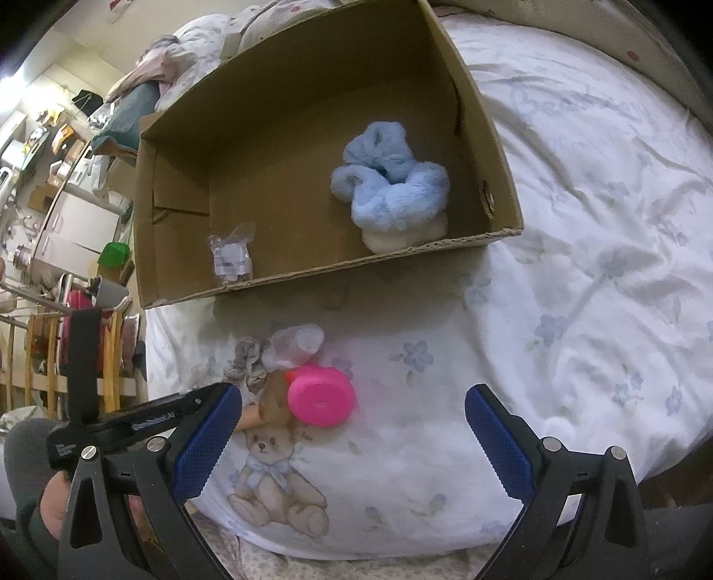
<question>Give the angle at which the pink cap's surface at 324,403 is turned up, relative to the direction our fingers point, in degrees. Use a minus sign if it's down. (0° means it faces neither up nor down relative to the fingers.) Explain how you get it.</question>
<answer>Normal (right, down, forward): (0.19, 0.15, -0.97)
Fingers: (-0.01, -0.19, 0.98)
Result: 2</answer>
